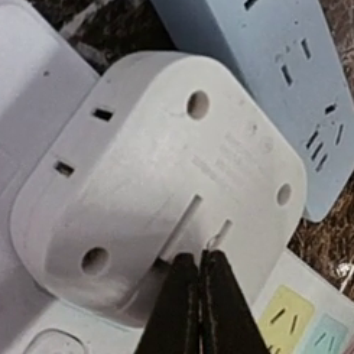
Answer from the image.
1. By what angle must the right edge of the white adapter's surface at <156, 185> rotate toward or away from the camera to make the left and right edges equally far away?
turn it toward the camera by 38°
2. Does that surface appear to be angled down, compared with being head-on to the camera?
yep
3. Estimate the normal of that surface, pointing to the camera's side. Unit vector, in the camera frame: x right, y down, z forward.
[0.62, 0.27, -0.73]
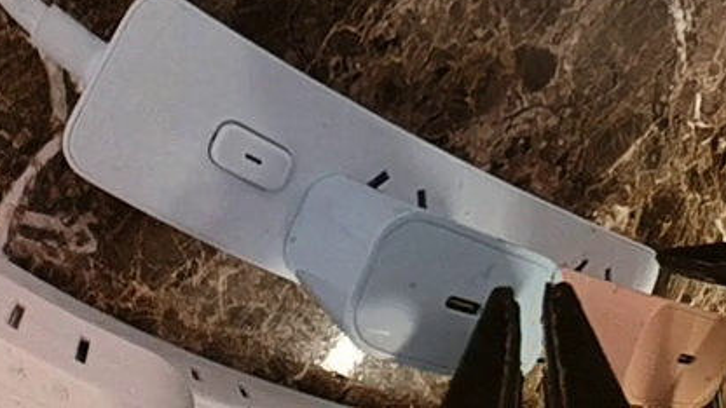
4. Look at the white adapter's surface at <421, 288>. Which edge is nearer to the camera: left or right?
left
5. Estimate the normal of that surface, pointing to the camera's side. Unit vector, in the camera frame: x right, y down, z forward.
[0.36, 0.11, -0.93]
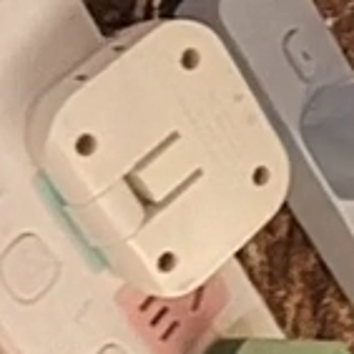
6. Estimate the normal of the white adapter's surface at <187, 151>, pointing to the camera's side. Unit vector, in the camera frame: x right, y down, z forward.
[0.49, 0.17, -0.86]
